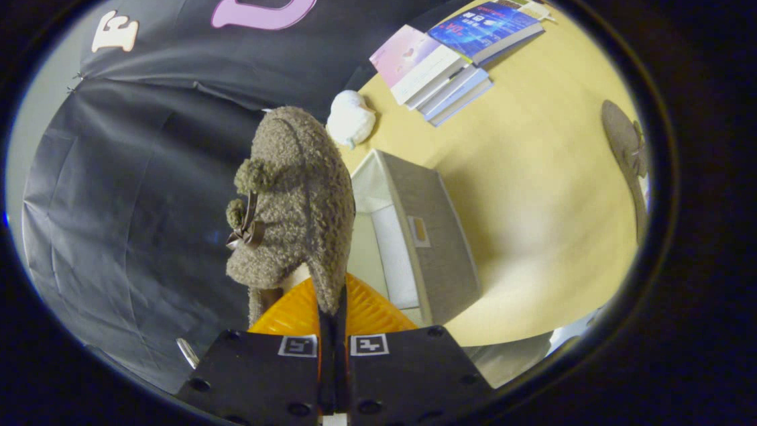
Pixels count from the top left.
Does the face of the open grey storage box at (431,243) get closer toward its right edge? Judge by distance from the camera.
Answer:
no
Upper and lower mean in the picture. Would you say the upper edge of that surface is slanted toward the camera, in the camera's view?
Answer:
no
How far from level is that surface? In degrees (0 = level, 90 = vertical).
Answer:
88°
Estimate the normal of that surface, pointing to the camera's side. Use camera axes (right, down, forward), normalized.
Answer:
x=0.69, y=-0.42, z=-0.59
